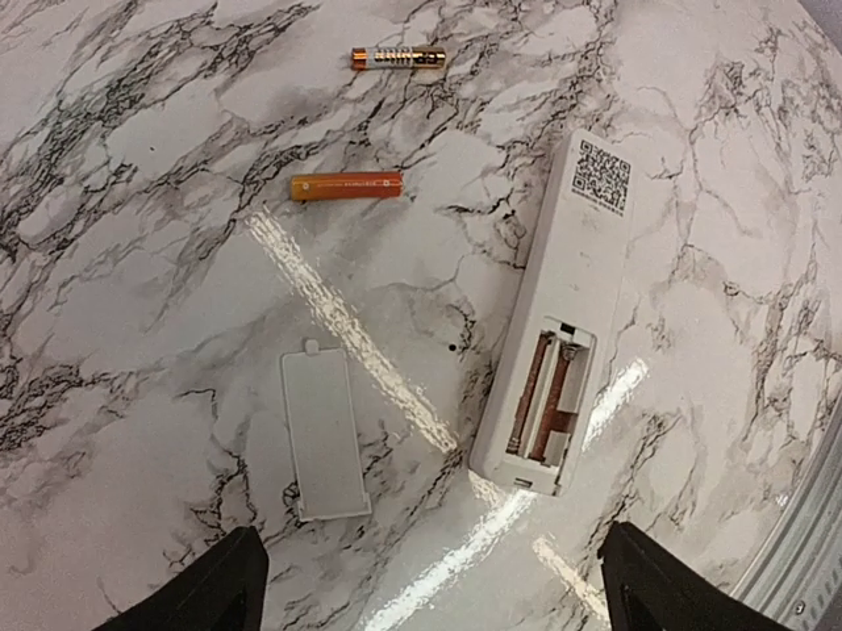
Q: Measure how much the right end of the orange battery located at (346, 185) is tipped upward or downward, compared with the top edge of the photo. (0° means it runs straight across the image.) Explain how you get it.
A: Ends: right (401, 184); left (291, 188)
Result: 2 degrees upward
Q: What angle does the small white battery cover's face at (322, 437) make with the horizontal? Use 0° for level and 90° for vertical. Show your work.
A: Normal (right, down, forward): [0.15, -0.16, -0.98]
Up: [0.15, -0.17, -0.97]
Result: 1 degree
